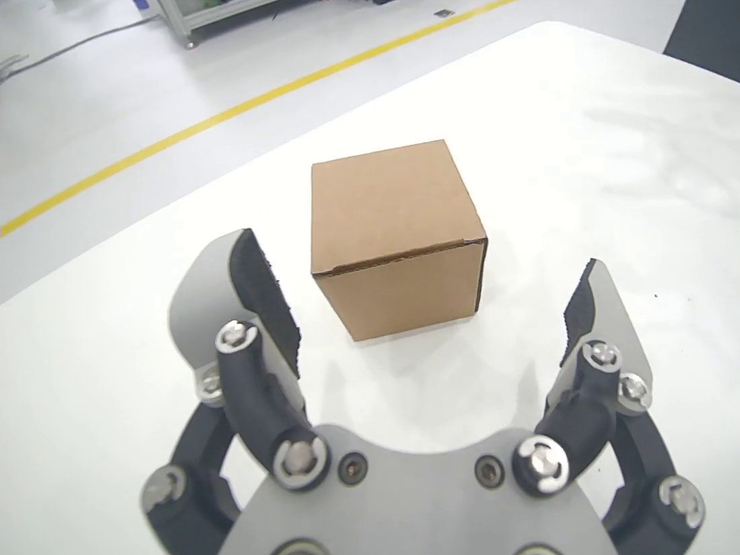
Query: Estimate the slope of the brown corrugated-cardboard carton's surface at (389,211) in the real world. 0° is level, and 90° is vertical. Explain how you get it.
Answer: Normal (right, down, forward): x=-0.20, y=-0.50, z=-0.85
Up: x=-0.21, y=-0.52, z=-0.83
Result: 2 deg.
